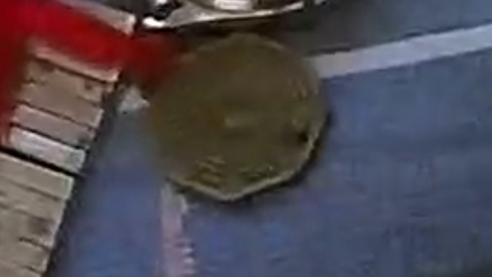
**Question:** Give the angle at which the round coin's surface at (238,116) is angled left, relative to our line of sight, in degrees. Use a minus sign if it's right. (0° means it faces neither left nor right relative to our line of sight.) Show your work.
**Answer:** Normal (right, down, forward): (-0.26, -0.49, -0.83)
Result: 18

